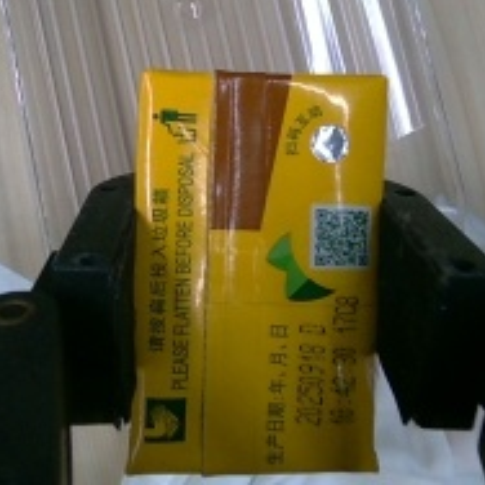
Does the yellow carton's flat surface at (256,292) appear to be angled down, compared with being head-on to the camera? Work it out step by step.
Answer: Normal (right, down, forward): [0.11, 0.12, -0.99]
Result: Yes
